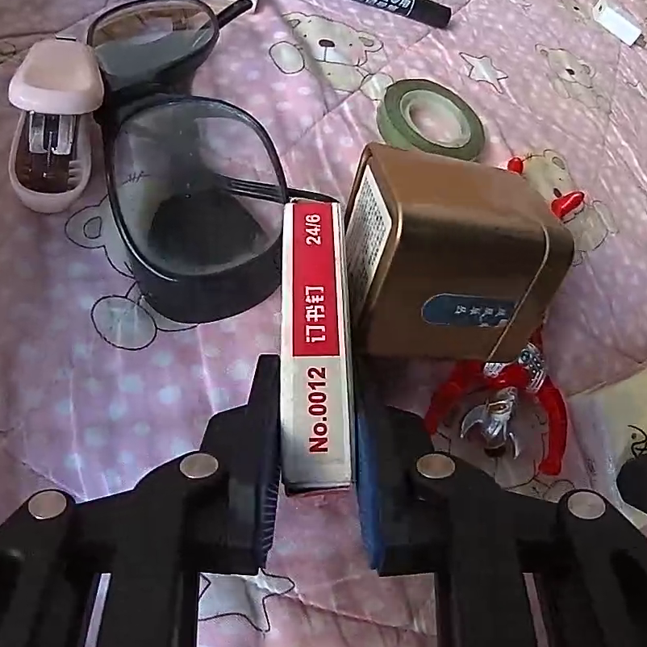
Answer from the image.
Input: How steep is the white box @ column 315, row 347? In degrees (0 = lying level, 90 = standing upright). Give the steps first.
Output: Ends: upper column 312, row 201; lower column 317, row 492
Axis, lower to upper (right, down, forward): [-0.03, -0.92, 0.38]
Up: [0.28, -0.35, -0.89]
Result: 1 deg
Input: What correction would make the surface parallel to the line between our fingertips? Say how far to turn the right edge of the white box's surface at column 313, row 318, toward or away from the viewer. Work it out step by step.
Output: Normal (right, down, forward): [0.05, -0.40, -0.92]
Line between the fingertips: [1.00, 0.00, 0.03]
Result: Turn it toward the viewer by 1 deg
